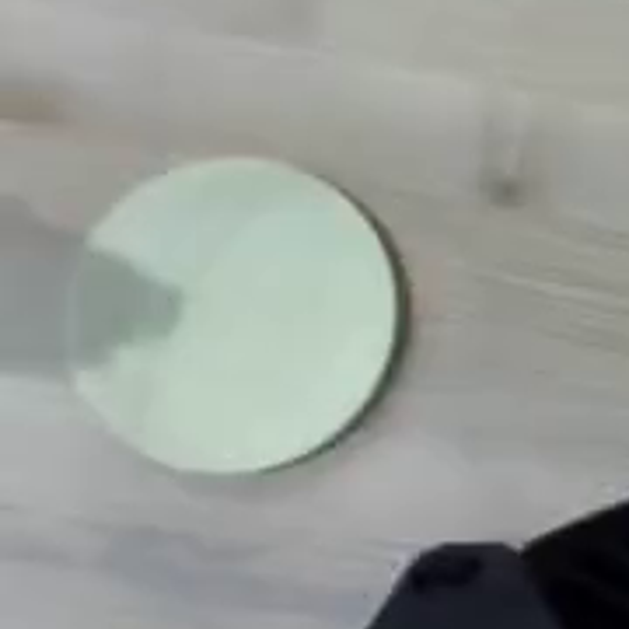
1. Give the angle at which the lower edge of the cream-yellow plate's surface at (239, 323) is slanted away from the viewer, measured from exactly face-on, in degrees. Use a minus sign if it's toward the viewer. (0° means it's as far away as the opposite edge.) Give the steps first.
Normal (right, down, forward): (-0.50, -0.11, -0.86)
Result: -7
